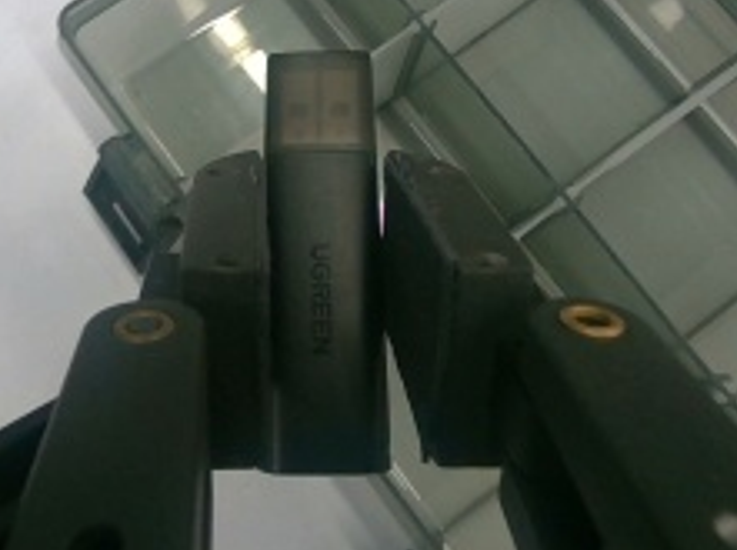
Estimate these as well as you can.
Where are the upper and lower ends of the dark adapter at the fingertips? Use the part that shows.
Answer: column 319, row 52 and column 332, row 471
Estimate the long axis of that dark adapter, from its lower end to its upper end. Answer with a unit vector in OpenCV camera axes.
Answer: (-0.04, -0.99, 0.13)
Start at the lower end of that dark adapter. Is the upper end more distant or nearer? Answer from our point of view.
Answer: More distant
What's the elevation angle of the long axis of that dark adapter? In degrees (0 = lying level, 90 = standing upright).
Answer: 1°
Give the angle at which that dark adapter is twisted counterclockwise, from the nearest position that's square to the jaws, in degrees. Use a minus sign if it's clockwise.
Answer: 1
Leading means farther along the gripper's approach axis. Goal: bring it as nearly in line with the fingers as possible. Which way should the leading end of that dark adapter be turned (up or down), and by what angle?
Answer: Turn it down by 61°
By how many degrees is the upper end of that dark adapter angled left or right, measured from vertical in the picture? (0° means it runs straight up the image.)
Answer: Left by 2°
